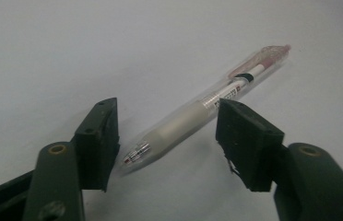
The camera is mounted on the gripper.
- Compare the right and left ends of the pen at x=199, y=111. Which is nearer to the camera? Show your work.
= Ends: right x=287, y=43; left x=125, y=167
Axis, left to right (right, down, forward): [0.72, -0.52, 0.46]
Result: The left end.
